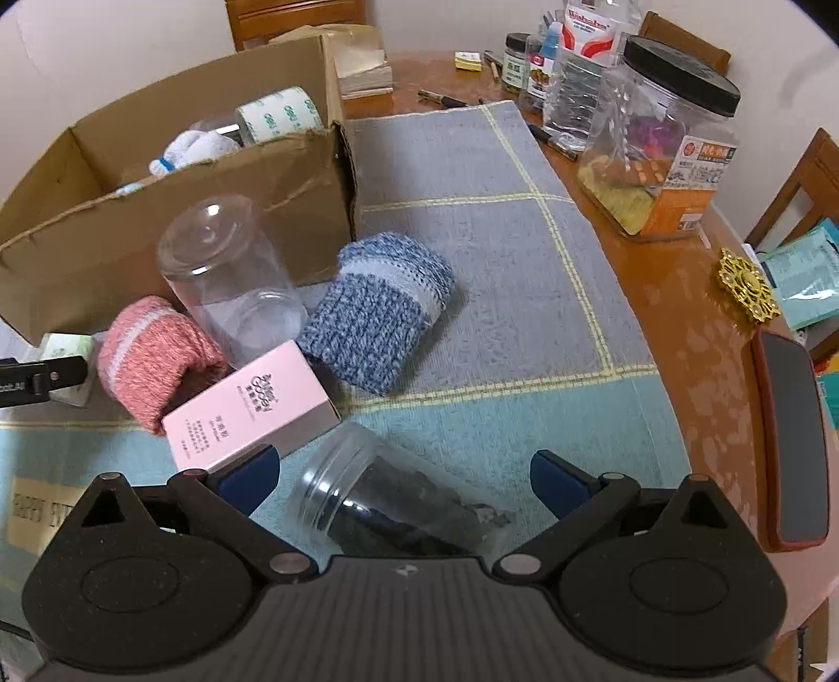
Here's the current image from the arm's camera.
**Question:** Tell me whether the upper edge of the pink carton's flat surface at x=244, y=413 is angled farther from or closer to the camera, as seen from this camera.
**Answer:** farther

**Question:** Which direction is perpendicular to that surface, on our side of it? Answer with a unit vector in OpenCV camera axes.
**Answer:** x=0.00, y=-0.53, z=-0.85

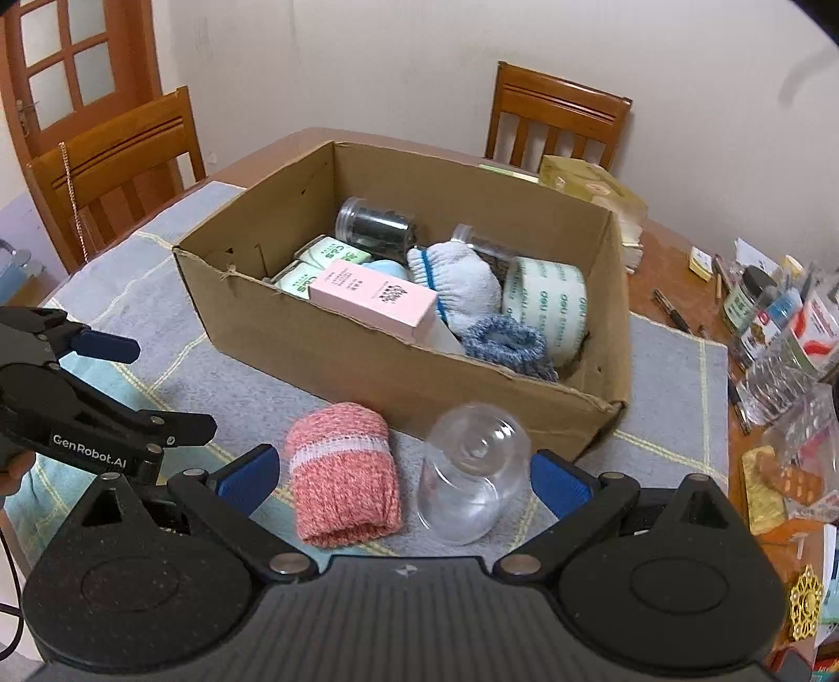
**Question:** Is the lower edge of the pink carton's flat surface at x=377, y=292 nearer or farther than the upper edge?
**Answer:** nearer

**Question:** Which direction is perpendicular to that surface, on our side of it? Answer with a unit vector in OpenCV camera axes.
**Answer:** x=0.10, y=-0.67, z=-0.74

